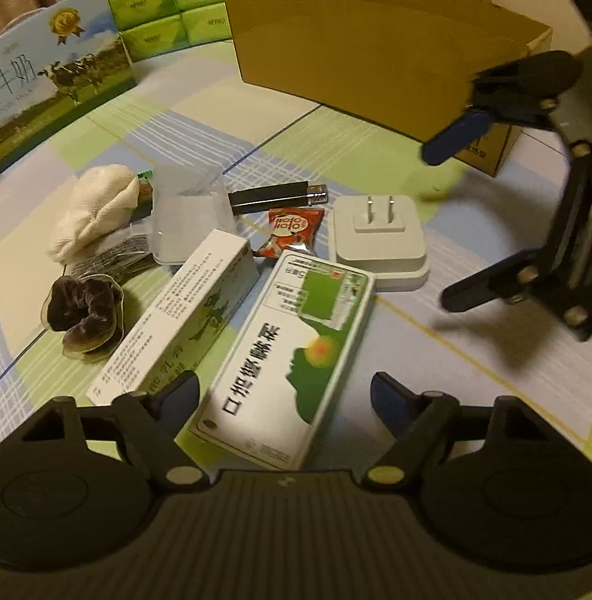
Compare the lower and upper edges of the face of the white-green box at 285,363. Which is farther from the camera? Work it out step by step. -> Normal (right, down, forward): (-0.07, -0.51, -0.86)
Result: Upper.
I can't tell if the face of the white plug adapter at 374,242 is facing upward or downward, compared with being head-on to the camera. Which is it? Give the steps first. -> Normal (right, down, forward): (-0.09, -0.48, -0.87)
Result: Up.
